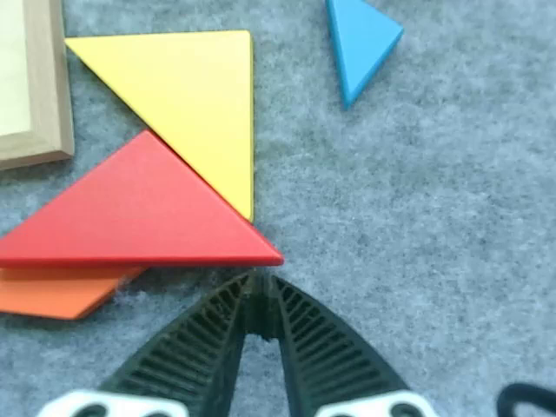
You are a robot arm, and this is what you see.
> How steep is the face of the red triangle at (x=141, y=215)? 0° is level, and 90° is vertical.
11°
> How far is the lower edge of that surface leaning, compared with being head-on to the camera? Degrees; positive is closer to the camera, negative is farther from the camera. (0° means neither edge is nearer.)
19
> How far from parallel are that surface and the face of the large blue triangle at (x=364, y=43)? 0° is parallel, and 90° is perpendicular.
11°
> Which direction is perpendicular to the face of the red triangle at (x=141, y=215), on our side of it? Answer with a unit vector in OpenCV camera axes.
x=-0.06, y=-0.32, z=-0.94
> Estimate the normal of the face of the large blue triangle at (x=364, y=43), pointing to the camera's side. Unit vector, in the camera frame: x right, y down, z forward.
x=-0.07, y=-0.13, z=-0.99
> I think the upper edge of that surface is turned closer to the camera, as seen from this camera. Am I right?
no
